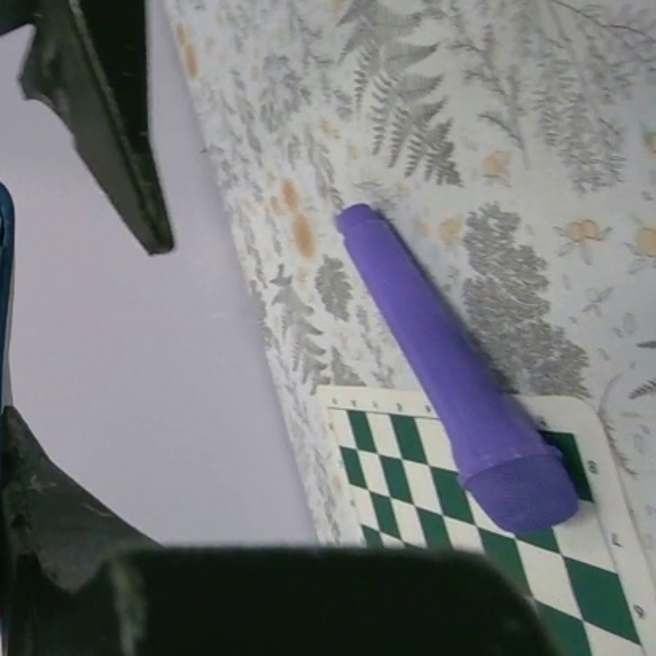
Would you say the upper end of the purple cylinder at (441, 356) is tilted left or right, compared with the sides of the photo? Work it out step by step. Ends: upper (351, 207); lower (545, 528)
Result: left
